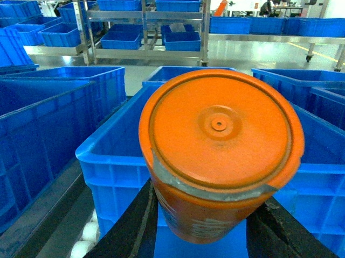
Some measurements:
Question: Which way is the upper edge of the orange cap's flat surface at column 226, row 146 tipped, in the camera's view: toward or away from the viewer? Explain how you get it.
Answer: Normal (right, down, forward): [-0.02, -0.37, -0.93]
Result: away

